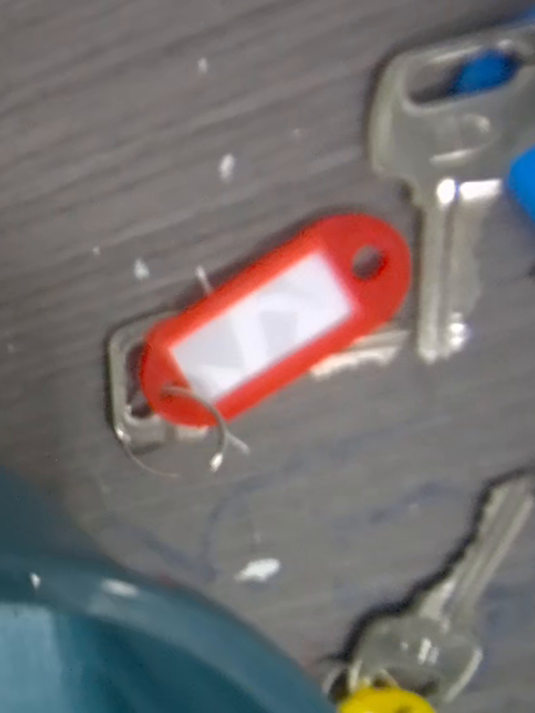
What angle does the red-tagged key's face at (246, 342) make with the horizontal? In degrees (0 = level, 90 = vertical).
2 degrees
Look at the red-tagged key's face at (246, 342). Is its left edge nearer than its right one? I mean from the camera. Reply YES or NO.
YES
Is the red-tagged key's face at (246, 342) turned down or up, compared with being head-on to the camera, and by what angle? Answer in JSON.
{"direction": "down", "degrees": 18}
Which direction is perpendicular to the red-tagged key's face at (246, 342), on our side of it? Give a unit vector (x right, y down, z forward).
(0.52, 0.29, -0.81)
